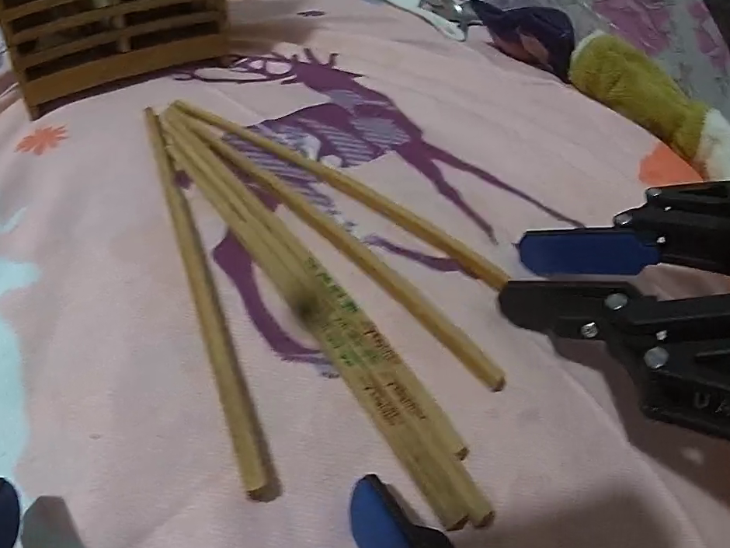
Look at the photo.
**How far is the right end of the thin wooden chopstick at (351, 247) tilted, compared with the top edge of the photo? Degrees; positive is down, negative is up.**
40

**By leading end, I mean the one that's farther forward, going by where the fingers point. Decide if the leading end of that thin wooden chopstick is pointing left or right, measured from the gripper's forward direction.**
Left.

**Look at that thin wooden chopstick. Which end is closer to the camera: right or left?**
The right end.

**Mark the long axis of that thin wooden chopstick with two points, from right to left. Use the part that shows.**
(502, 388) and (185, 124)

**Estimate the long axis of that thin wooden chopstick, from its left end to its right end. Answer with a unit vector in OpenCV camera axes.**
(0.69, 0.59, -0.41)

